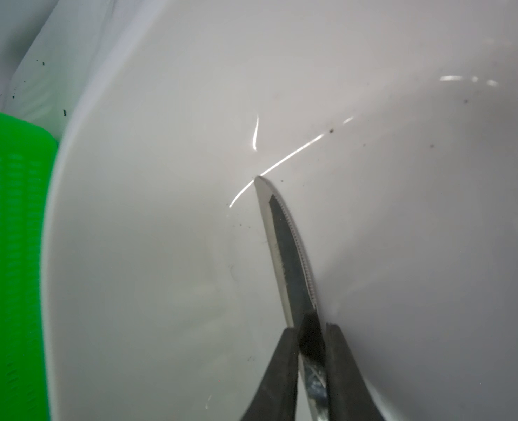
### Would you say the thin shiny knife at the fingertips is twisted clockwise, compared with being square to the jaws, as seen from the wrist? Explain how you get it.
Ends: upper <266, 174>; lower <329, 419>
Axis, lower to upper (right, down, forward): x=-0.23, y=-0.93, z=0.29
Fingers: x=0.18, y=-0.47, z=0.86
Result: no

